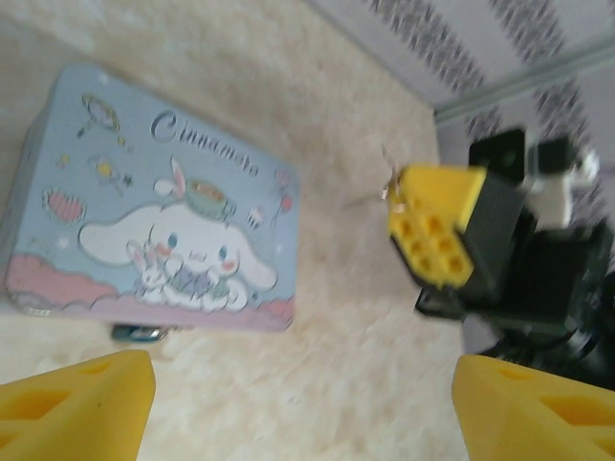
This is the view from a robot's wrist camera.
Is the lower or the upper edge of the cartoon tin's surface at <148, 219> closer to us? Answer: the lower edge
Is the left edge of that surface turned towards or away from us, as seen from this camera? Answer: towards us
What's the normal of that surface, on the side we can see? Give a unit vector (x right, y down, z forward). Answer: (0.74, -0.18, -0.65)
